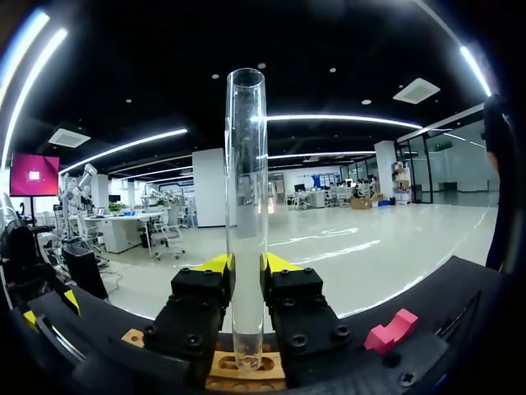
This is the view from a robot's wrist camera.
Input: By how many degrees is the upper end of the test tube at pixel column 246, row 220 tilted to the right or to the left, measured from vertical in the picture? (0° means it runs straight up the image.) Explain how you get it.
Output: Ends: upper column 247, row 68; lower column 248, row 370
Result: 0°
